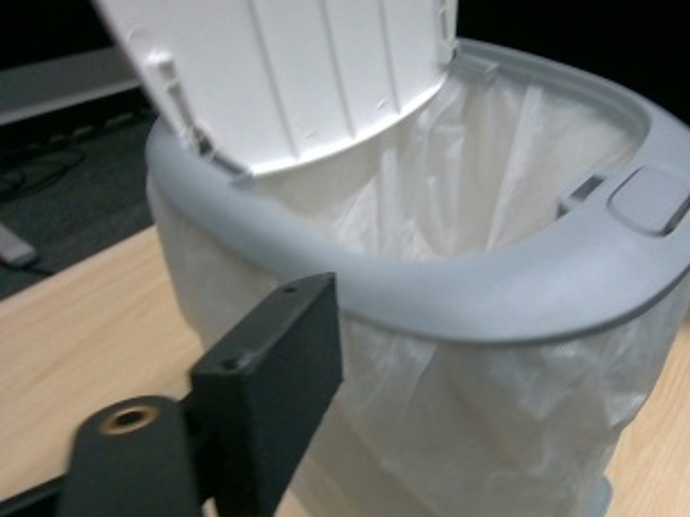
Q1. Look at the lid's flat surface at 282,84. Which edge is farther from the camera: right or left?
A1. right

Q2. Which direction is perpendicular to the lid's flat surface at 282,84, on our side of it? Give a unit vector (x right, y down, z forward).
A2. x=0.64, y=0.32, z=-0.70

